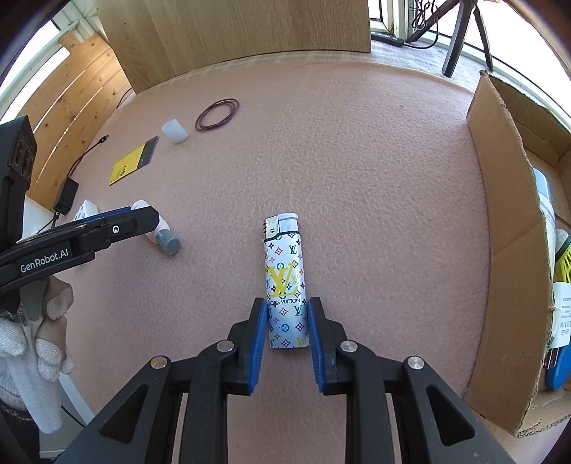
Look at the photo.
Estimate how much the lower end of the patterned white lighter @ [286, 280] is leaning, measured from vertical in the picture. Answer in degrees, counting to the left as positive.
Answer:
-4
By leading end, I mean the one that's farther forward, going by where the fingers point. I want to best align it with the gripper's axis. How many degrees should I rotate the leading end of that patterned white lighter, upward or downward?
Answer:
Turn it 53° down
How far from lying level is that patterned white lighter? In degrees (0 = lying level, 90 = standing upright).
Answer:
3°
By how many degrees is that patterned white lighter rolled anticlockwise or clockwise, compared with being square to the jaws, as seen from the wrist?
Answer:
5° anticlockwise
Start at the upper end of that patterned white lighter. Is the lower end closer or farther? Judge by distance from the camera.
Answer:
Closer
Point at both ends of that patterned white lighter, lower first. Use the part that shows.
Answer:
[291, 348] and [281, 213]
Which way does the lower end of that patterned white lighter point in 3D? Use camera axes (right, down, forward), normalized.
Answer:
x=0.07, y=0.90, z=-0.43
